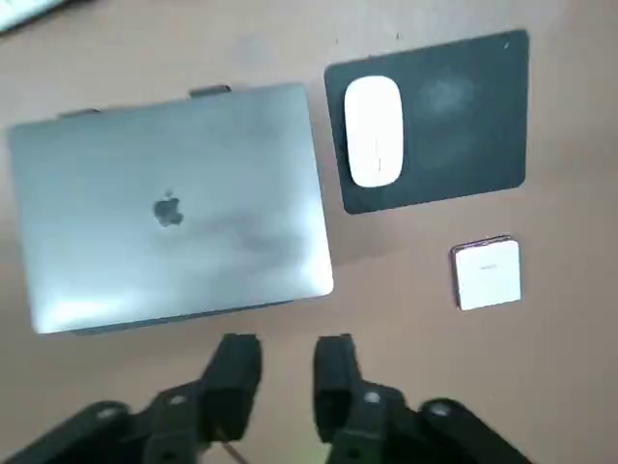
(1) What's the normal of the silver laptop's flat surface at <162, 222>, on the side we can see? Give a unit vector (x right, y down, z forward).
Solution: [-0.04, 0.02, -1.00]
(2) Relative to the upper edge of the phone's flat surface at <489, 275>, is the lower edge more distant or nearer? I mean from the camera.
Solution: more distant
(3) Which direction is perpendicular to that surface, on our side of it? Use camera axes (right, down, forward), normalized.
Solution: [-0.05, 0.35, -0.94]
